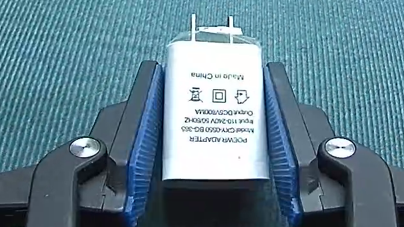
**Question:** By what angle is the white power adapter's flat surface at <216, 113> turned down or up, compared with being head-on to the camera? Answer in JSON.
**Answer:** {"direction": "up", "degrees": 17}

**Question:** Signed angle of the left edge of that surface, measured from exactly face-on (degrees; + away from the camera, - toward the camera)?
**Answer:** -6

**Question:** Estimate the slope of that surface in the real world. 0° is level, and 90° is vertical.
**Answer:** 5°.

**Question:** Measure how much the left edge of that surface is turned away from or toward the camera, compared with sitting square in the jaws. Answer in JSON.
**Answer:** {"direction": "toward", "degrees": 4}

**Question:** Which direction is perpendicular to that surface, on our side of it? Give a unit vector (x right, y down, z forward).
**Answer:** [0.07, -0.28, -0.96]

